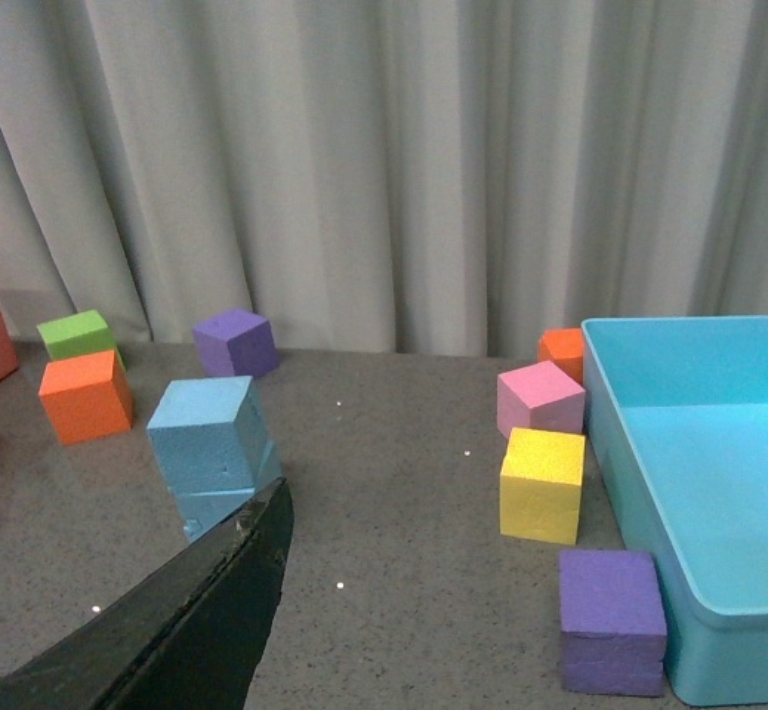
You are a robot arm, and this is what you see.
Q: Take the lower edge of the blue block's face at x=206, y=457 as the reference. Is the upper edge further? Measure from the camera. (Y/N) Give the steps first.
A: Normal (right, down, forward): [-0.02, 0.49, -0.87]
Result: N
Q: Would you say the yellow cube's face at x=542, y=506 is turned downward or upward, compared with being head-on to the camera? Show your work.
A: Normal (right, down, forward): [-0.35, 0.48, -0.80]
Result: Downward
